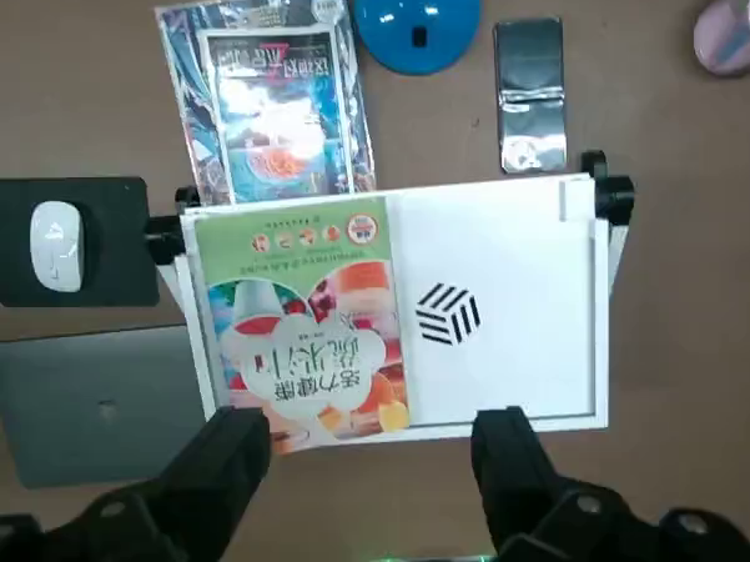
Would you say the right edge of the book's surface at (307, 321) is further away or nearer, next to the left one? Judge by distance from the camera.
nearer

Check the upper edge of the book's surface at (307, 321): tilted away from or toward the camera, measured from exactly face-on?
toward

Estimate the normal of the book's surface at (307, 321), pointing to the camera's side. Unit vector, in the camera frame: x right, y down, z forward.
(-0.08, 0.24, -0.97)

